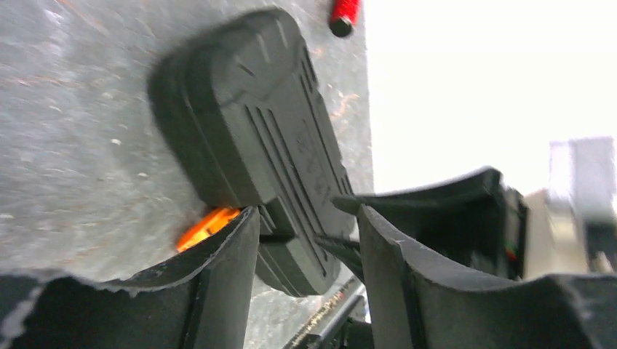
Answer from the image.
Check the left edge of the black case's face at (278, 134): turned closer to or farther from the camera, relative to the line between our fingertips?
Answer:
closer
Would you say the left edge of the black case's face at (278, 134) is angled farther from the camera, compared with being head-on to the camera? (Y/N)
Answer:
N
